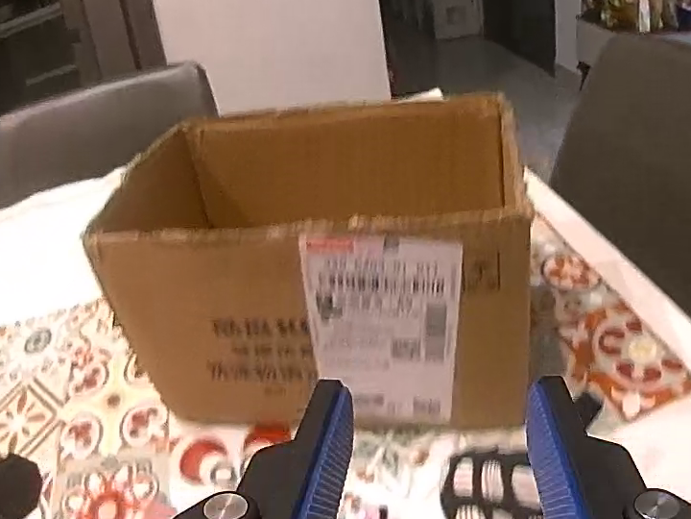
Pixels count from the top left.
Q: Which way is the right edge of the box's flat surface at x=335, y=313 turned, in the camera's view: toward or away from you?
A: Toward me
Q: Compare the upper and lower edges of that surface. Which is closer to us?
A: The upper edge
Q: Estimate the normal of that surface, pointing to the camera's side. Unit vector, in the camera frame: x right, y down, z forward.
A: [-0.16, 0.61, -0.78]
